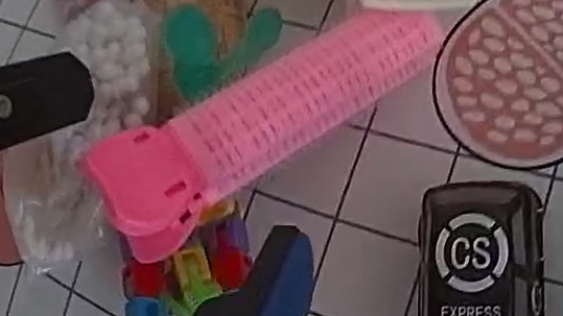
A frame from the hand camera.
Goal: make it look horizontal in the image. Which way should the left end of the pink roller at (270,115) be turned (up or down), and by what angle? Turn it up by 33 degrees
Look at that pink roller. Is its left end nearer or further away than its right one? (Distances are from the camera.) Nearer
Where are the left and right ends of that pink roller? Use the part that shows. (111,220) and (433,12)
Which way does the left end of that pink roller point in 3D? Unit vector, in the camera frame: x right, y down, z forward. (-0.80, 0.54, -0.27)
